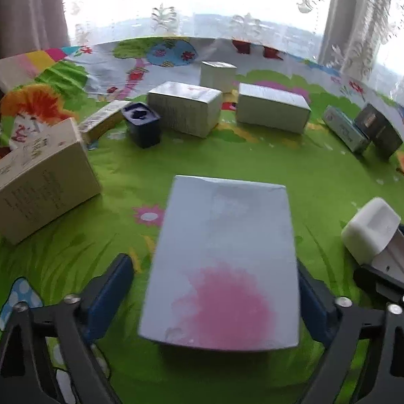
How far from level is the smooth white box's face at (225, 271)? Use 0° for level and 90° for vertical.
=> 1 degree
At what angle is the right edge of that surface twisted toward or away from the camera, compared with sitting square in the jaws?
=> away by 2 degrees
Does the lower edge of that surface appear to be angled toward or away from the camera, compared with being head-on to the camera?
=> toward
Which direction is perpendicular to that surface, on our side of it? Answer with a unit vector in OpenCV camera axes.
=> x=0.02, y=-0.60, z=-0.80
